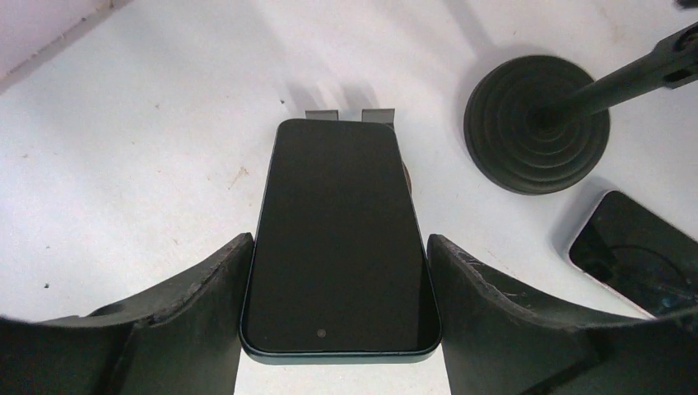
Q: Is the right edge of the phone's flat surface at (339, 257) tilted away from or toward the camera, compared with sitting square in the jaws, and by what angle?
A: 5° away
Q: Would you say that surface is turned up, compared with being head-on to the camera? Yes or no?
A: yes
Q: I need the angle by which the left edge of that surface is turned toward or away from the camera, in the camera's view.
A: 4° toward
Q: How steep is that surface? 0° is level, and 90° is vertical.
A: 45°
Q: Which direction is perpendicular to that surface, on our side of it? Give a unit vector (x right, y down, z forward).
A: (0.08, -0.72, -0.69)
